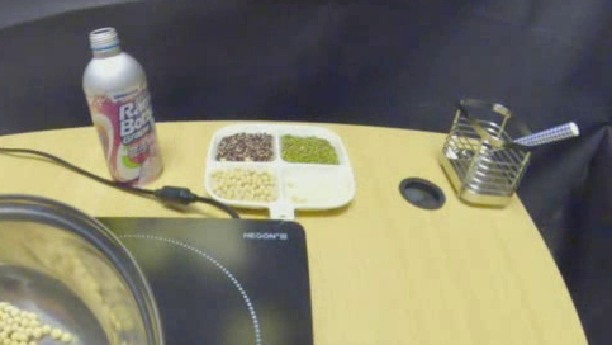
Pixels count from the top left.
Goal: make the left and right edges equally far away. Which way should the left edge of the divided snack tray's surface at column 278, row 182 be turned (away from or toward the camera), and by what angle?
turn it 1 degree away from the camera
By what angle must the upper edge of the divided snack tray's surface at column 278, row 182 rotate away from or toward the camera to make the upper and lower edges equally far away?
turn it 51 degrees toward the camera
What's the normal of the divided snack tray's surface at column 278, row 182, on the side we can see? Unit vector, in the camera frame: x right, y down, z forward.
[0.05, -0.79, -0.61]
